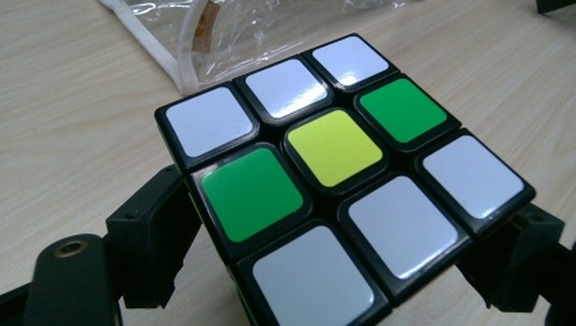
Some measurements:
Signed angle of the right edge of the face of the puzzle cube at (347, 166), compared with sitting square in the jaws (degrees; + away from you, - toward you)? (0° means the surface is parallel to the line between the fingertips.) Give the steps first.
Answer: Normal (right, down, forward): (0.01, -0.50, -0.87)
Line between the fingertips: (1.00, 0.01, 0.00)
Result: 0
